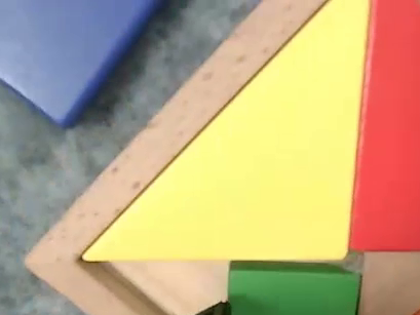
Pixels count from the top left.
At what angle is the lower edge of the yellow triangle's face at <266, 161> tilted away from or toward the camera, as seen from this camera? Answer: away by 8°
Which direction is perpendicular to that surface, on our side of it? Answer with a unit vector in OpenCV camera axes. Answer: (-0.05, 0.12, -0.99)
